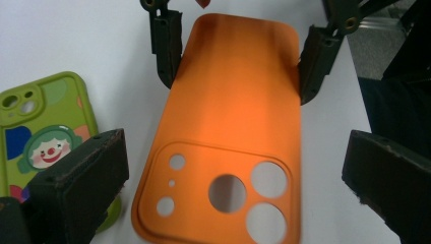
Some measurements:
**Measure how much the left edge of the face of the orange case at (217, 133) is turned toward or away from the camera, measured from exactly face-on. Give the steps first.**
Normal (right, down, forward): [0.03, -0.49, -0.87]
Result: 2° toward the camera

